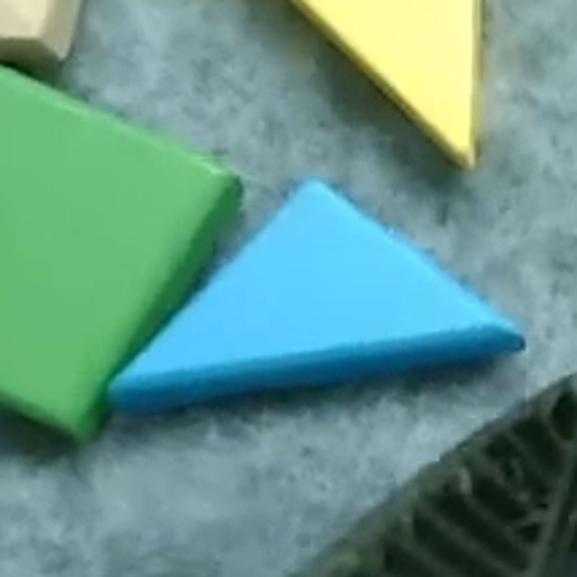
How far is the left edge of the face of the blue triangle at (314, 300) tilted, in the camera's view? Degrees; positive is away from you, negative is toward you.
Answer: 12
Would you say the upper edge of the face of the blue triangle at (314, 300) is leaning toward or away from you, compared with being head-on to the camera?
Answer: Away from me.
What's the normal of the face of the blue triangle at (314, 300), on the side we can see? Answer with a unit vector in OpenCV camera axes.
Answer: x=-0.21, y=-0.24, z=-0.95
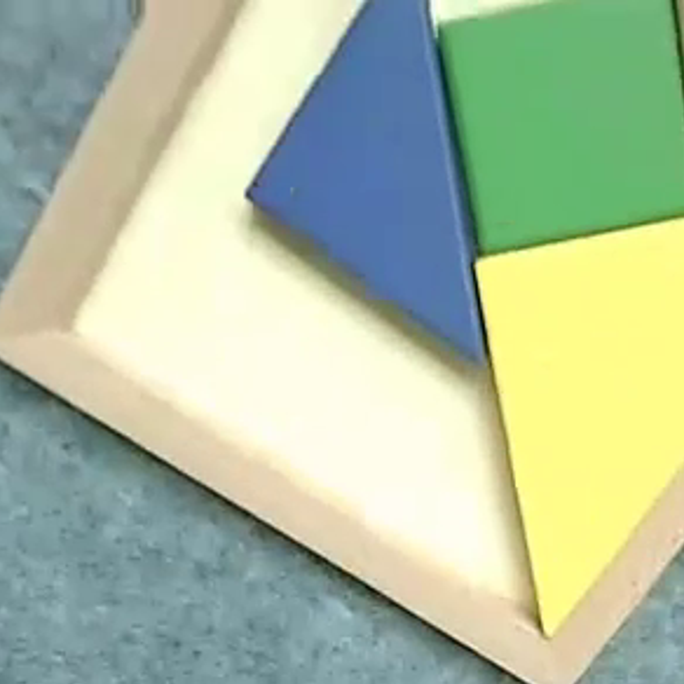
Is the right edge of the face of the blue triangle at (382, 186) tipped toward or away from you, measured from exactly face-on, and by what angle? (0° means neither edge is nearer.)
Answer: Toward me by 8°.
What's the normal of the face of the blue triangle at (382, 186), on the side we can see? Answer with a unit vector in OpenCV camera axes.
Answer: x=-0.18, y=0.10, z=-0.98
